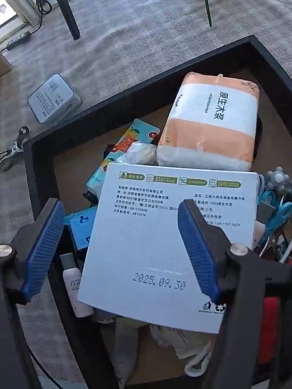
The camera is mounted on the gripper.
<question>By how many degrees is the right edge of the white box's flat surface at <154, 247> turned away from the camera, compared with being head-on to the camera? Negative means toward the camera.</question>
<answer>-12</answer>
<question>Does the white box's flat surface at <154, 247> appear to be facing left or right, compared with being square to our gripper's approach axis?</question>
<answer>left</answer>
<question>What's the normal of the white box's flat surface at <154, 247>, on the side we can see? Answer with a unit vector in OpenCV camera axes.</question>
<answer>x=-0.24, y=-0.20, z=-0.95</answer>
